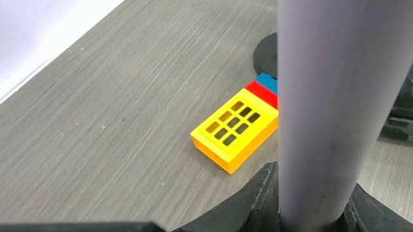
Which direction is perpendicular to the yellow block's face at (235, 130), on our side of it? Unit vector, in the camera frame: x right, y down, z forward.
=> x=-0.15, y=-0.56, z=-0.81
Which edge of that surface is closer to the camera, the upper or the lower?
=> the lower edge
